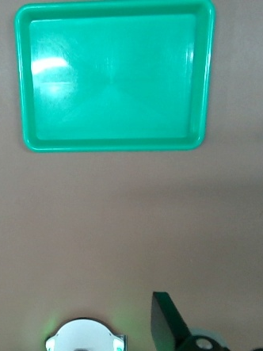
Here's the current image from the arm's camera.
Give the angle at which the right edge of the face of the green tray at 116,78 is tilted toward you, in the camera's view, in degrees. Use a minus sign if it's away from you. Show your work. Normal (right, down, forward): x=0.10, y=0.25, z=-0.96
Result: -3
